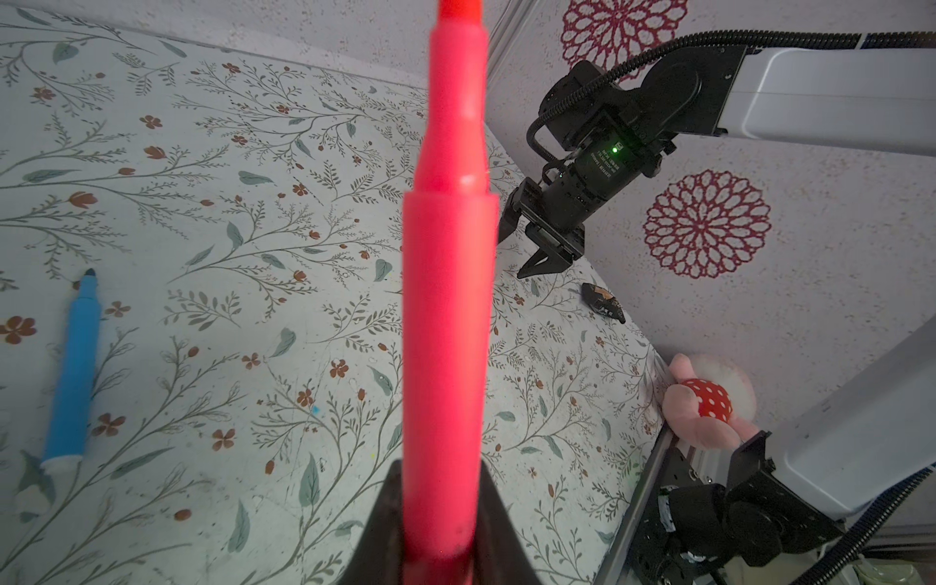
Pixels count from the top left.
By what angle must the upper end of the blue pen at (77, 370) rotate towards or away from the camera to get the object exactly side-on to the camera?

turn it 23 degrees towards the camera

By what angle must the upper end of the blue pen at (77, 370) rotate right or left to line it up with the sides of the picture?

turn it 8 degrees left

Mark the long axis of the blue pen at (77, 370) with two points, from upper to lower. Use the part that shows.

(91, 269) and (61, 482)

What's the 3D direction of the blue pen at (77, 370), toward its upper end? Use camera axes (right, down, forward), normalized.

(-0.35, -0.85, 0.39)

